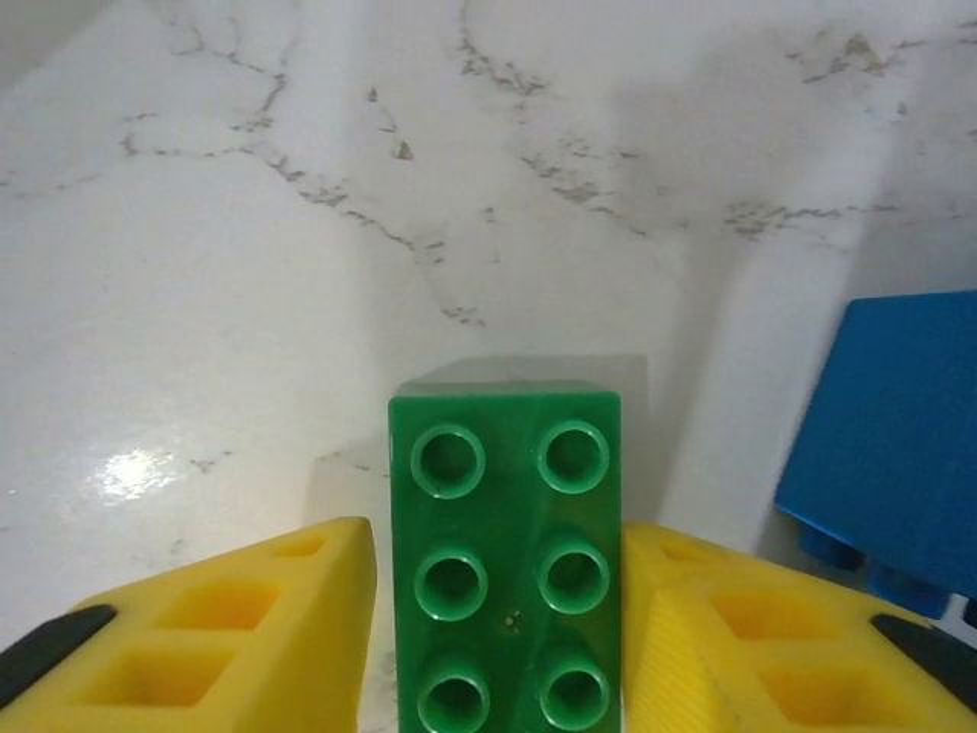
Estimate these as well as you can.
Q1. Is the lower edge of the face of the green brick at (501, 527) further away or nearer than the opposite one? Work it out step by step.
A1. Normal (right, down, forward): [0.03, 0.07, -1.00]
Result: Further away.

